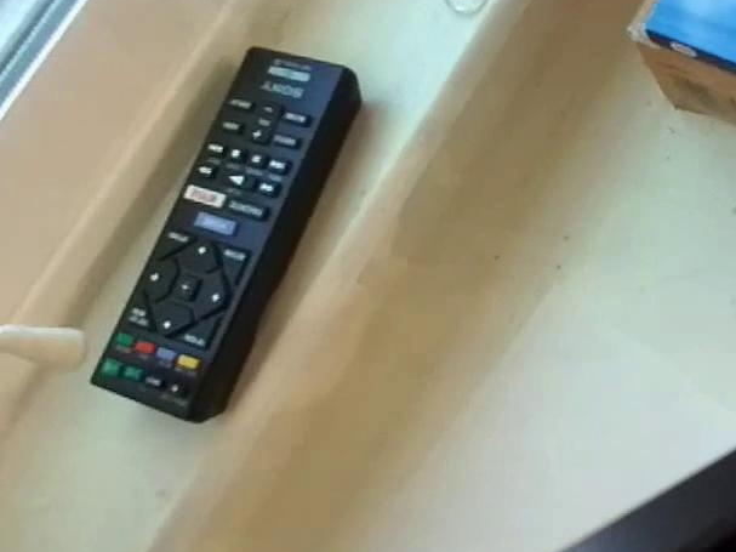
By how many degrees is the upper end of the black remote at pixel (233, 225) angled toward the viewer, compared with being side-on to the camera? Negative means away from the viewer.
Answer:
-3
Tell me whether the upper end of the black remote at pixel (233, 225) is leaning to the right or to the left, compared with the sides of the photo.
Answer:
Right
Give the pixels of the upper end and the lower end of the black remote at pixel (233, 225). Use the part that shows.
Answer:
(314, 53) and (147, 409)
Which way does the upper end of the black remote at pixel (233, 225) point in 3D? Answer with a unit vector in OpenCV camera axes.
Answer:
(0.37, -0.93, 0.05)
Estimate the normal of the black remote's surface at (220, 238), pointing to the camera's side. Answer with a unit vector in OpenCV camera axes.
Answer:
(-0.57, -0.27, -0.77)
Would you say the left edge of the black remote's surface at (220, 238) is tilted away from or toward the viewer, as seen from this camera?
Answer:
Away
